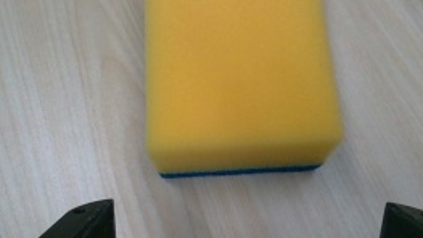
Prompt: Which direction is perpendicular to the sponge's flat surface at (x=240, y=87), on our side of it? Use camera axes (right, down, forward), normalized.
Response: x=-0.02, y=-0.42, z=-0.91

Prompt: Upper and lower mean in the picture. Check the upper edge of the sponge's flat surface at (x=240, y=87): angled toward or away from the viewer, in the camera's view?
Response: Away from the viewer.

